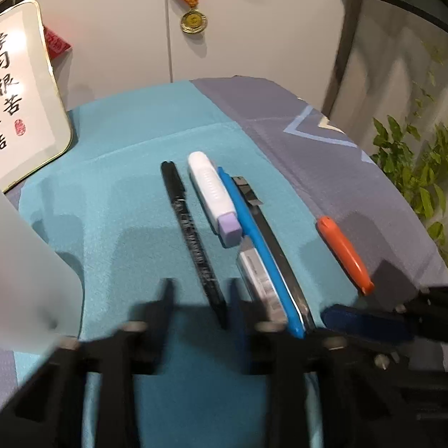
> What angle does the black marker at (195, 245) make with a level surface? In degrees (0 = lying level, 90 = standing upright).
1 deg.
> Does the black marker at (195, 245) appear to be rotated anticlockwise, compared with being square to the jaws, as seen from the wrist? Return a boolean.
True
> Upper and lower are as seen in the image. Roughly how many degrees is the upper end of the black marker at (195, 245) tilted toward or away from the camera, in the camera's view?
Away by 32 deg.
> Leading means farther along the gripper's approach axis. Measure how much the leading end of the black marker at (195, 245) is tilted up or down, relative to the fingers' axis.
Up by 43 deg.
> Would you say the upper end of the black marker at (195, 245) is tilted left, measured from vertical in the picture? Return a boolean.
True
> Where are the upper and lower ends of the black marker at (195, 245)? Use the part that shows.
(164, 161) and (227, 328)
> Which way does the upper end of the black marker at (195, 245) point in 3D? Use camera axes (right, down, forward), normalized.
x=-0.37, y=-0.79, z=0.48
